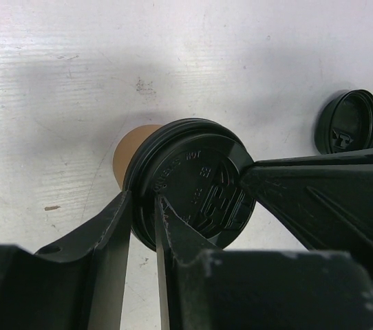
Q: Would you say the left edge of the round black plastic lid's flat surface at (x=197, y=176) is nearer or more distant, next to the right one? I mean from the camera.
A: nearer
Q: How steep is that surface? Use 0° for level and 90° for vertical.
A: 3°
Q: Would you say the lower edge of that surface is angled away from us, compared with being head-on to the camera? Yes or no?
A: yes
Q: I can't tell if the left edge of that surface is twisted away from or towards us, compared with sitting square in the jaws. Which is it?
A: towards
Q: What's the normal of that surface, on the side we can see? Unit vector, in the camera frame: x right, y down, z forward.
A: (0.45, 0.30, -0.84)
